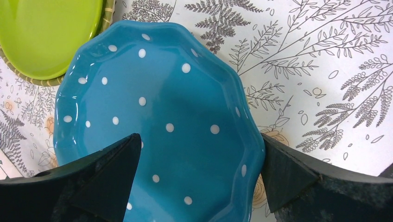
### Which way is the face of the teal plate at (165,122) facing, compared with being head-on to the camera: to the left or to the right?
Left

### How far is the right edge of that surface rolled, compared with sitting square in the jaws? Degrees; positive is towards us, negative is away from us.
18

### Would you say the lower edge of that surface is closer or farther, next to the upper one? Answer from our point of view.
Farther

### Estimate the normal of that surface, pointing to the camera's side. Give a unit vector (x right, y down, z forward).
(-0.32, 0.09, -0.94)

